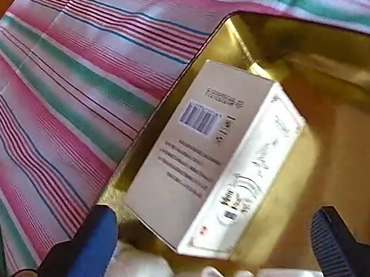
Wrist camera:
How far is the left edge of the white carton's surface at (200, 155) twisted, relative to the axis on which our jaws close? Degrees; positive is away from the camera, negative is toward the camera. 29
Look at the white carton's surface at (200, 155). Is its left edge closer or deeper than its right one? deeper
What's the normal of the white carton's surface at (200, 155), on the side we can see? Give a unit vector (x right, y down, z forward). [-0.55, -0.36, -0.75]
